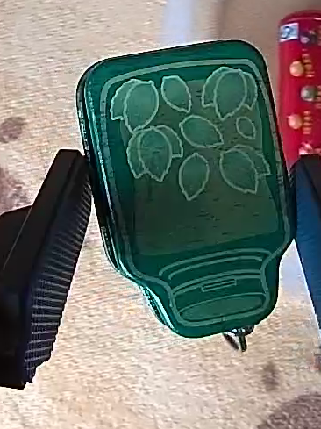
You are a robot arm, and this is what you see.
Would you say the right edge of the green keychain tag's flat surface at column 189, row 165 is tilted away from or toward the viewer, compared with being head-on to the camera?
away

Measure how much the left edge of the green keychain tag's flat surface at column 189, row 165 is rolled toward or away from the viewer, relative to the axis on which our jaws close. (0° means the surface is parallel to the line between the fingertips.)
toward by 7 deg

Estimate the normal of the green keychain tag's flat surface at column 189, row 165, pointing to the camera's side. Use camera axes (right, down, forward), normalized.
[0.09, 0.17, -0.98]

